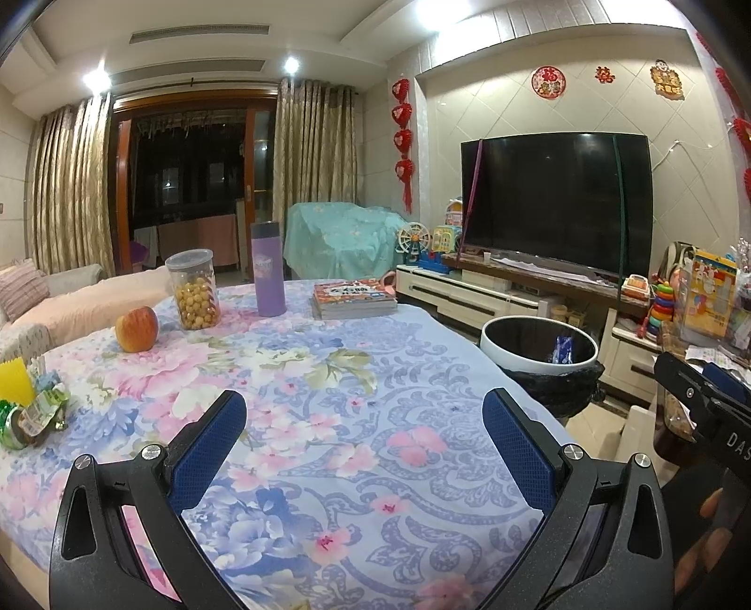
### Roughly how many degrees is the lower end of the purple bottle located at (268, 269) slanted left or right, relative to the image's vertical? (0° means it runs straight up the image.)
4° right

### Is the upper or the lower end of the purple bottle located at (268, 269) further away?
Lower

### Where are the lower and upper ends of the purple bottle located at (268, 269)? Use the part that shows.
(272, 317) and (265, 221)

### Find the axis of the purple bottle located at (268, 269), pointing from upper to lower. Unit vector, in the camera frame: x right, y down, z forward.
(-0.01, 0.96, 0.28)

